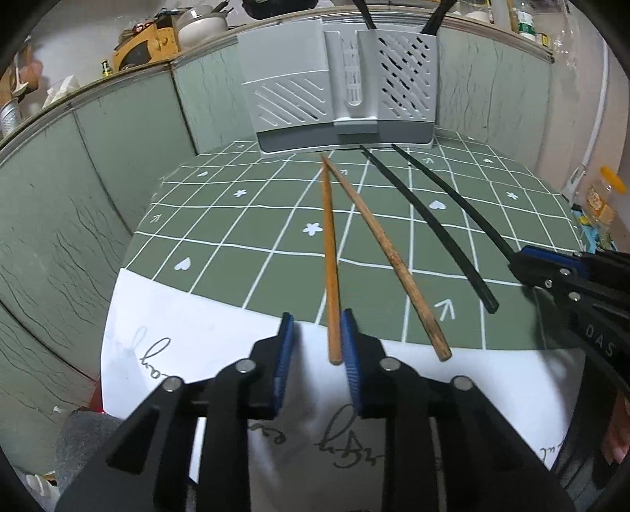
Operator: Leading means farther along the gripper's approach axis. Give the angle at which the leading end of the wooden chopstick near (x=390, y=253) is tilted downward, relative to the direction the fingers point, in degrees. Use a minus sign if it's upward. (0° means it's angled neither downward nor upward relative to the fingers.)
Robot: -30
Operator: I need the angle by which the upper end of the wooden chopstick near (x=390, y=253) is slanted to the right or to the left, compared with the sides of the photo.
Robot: 31° to the left.
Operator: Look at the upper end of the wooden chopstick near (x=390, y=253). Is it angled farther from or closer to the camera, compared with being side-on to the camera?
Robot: Farther from the camera.
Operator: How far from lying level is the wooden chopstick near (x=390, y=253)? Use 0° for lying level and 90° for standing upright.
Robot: 0°.
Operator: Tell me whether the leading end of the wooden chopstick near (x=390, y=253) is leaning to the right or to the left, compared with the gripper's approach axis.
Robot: To the left.
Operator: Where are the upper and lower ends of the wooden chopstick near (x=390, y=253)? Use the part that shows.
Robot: (x=322, y=152) and (x=447, y=359)
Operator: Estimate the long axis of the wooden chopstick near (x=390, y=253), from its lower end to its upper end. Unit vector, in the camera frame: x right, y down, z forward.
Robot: x=-0.21, y=-0.68, z=0.70
